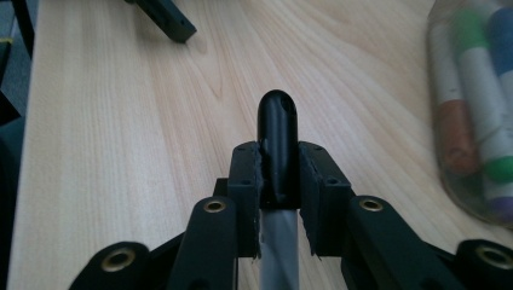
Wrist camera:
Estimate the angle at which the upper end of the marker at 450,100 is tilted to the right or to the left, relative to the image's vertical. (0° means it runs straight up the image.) 10 degrees to the left
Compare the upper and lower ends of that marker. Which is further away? the upper end
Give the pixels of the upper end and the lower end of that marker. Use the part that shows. 437,22 and 463,175
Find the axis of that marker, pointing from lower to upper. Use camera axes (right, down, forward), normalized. [0.25, -0.82, 0.51]
